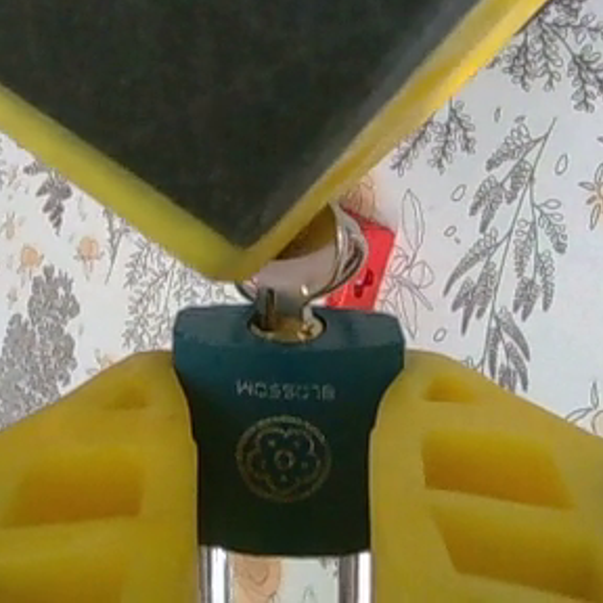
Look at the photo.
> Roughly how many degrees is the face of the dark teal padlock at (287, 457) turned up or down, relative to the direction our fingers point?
16 degrees up
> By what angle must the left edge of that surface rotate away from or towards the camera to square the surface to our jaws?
0 degrees
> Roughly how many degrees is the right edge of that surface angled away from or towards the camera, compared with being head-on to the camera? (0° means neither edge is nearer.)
1 degree away
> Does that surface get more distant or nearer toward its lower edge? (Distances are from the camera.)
more distant
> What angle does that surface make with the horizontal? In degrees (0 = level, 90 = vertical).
47 degrees
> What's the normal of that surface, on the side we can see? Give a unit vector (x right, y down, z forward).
x=0.04, y=0.39, z=-0.92
